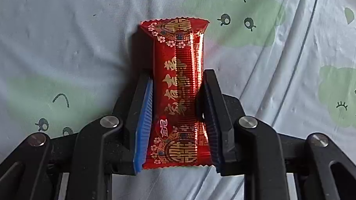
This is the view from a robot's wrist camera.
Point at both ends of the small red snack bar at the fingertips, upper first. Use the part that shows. (x=176, y=16) and (x=175, y=170)
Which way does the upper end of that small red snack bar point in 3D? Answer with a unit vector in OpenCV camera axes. (0.01, -1.00, -0.04)
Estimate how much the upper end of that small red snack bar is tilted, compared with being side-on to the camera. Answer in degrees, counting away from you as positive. -1
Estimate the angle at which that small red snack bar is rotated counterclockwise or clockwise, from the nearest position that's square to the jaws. 0°
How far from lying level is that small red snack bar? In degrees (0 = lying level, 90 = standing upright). 5°
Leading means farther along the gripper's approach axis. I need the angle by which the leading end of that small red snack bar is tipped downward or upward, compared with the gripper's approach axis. 57° upward
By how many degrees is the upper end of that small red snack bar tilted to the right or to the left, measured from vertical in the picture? 0°
